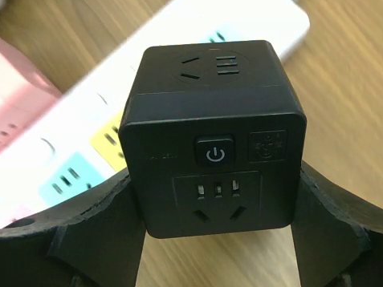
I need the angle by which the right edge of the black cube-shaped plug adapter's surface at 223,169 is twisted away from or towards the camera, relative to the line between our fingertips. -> away by 4°
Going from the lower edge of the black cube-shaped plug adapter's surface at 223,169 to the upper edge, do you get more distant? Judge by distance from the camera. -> no
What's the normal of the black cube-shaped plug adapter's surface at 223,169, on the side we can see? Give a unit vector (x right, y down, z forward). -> [-0.02, 0.64, -0.77]
